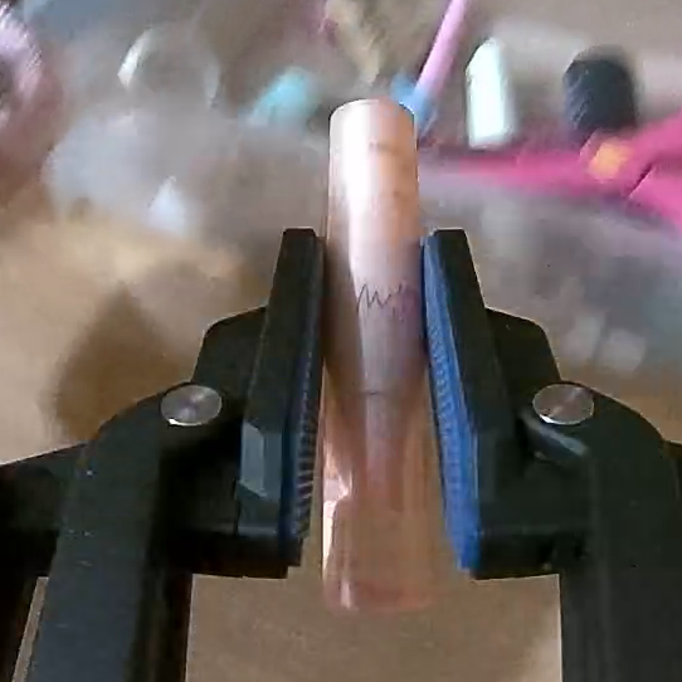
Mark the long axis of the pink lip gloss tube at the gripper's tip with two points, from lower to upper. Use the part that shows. (380, 610) and (374, 96)
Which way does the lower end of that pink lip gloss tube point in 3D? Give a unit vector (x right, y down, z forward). x=-0.01, y=0.96, z=-0.29
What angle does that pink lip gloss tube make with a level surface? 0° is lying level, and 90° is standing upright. 13 degrees
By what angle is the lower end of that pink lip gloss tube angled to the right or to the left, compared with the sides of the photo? 1 degree right
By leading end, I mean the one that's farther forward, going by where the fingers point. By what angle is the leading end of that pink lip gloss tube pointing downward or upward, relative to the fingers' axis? 38 degrees up
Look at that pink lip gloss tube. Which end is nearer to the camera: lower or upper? lower
